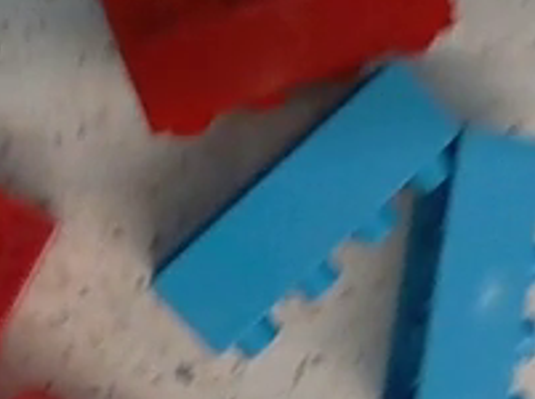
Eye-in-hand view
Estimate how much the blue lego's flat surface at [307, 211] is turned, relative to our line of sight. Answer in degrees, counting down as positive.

2

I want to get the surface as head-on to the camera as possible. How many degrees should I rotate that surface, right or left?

turn it 7° left

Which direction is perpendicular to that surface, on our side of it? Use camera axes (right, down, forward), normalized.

[0.08, 0.02, -1.00]

